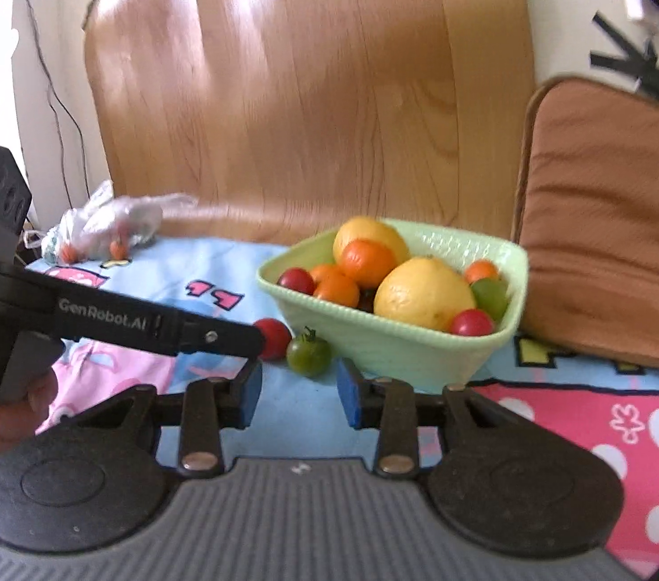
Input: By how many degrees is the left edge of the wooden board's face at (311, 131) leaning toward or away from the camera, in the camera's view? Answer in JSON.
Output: {"direction": "away", "degrees": 27}
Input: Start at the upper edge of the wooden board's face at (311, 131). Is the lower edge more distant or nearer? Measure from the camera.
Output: More distant
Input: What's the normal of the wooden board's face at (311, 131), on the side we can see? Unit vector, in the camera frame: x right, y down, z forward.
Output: (-0.41, 0.52, -0.75)
